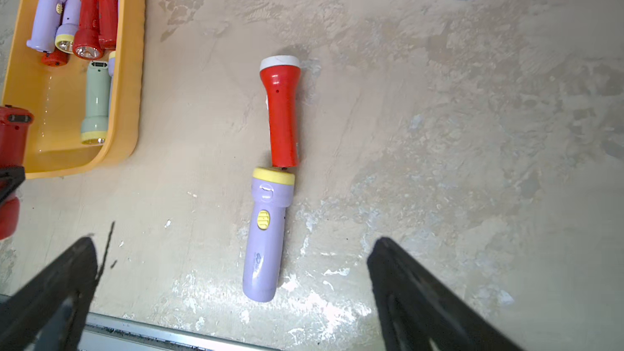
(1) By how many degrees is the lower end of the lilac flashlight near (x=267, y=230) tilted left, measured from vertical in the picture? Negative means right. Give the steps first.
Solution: Ends: lower (x=256, y=301); upper (x=276, y=169)
Result: 8
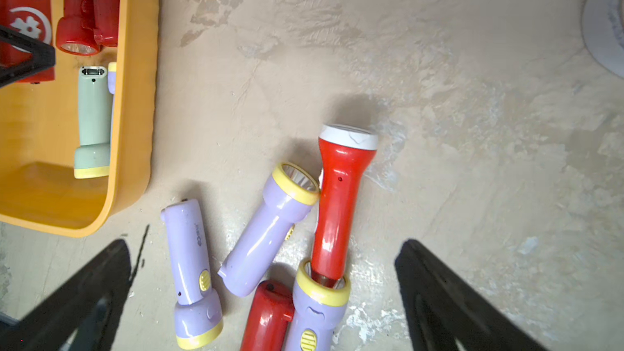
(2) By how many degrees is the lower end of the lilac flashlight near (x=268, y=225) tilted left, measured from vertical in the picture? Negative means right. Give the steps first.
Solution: Ends: lower (x=230, y=291); upper (x=302, y=169)
Result: 30
